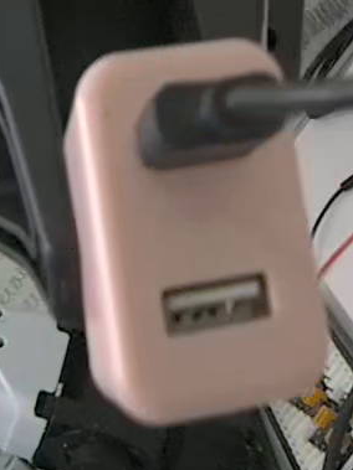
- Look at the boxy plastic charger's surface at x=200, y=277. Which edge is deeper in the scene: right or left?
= right
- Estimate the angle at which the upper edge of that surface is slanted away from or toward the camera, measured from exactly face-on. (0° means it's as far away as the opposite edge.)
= toward by 6°
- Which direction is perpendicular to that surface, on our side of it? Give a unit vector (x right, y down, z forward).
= [0.20, 0.06, -0.98]
